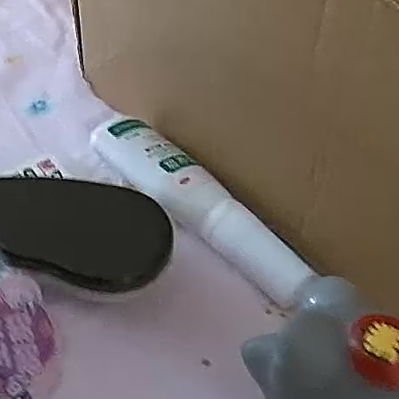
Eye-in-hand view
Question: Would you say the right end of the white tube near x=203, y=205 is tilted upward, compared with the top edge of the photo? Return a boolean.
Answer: False

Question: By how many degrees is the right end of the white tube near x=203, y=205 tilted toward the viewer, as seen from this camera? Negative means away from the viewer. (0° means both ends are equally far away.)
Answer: 17

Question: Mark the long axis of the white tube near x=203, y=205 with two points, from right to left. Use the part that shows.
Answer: x=302, y=292 and x=99, y=122

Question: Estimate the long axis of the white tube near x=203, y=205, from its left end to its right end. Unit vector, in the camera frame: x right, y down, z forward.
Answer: (0.74, 0.60, -0.29)

